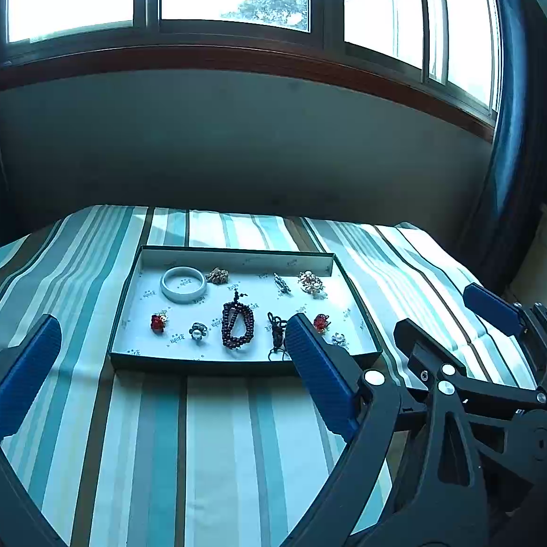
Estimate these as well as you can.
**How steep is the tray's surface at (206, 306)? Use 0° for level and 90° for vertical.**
0 deg

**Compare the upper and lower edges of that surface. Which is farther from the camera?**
Upper

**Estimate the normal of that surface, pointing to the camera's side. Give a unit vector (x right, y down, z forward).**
(0.20, -0.77, -0.61)

